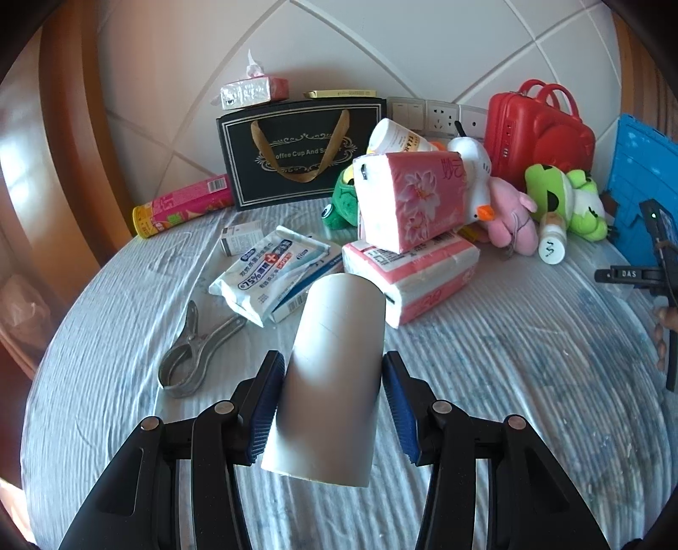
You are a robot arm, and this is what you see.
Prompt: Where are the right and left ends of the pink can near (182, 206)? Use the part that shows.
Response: (231, 187) and (135, 228)

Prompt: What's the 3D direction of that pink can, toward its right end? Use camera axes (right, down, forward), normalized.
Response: x=0.89, y=-0.35, z=0.30

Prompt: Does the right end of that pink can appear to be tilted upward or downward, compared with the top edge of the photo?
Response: Up.

